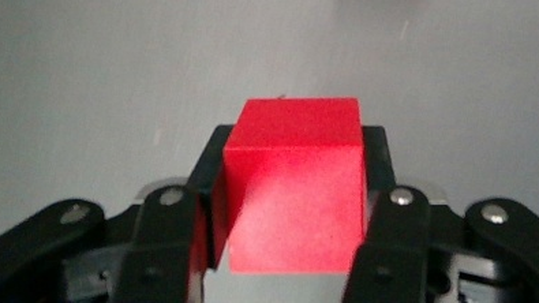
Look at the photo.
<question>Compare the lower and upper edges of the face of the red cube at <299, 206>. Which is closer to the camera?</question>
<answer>upper</answer>
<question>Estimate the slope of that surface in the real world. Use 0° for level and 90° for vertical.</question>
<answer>5 degrees</answer>
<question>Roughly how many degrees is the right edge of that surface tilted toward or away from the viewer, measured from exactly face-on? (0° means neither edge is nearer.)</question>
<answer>toward by 4 degrees</answer>
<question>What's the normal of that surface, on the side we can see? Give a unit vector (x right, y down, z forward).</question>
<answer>(-0.11, 0.41, -0.91)</answer>
